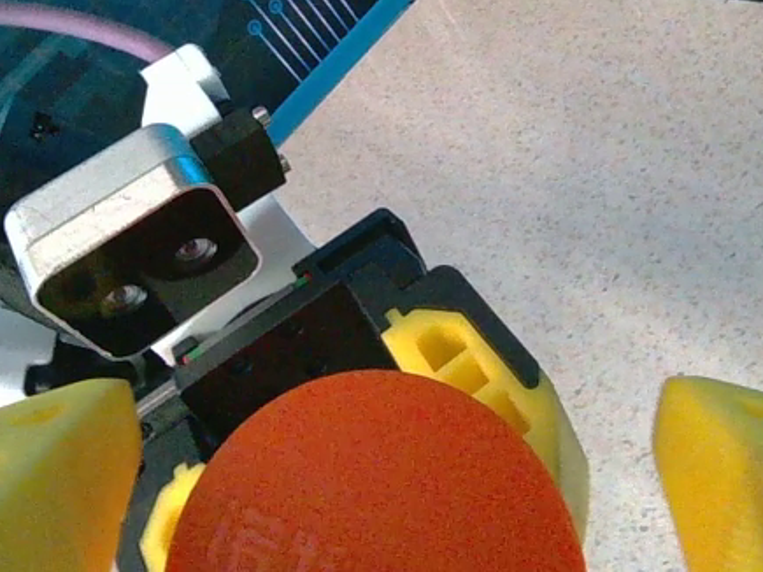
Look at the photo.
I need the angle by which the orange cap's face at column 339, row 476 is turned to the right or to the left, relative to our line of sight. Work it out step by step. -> Normal (right, down, forward): (-0.07, -0.47, -0.88)
Result: to the left by 7 deg
